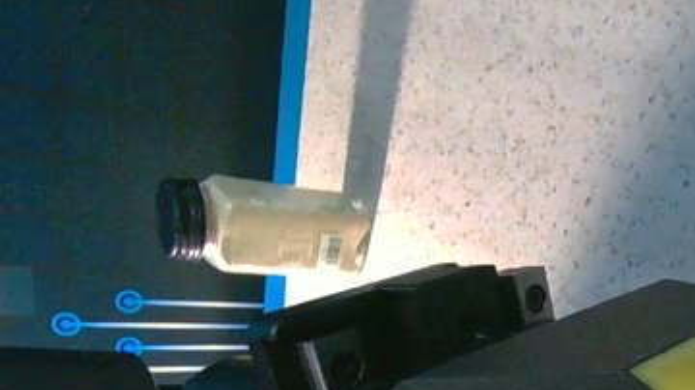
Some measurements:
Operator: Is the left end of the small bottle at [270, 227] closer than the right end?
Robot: yes
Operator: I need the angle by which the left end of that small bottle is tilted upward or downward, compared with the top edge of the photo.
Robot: 8° up
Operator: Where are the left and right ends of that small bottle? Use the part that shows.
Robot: [157, 213] and [371, 241]
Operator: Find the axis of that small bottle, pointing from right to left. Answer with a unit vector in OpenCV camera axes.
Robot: x=-0.92, y=-0.11, z=-0.37
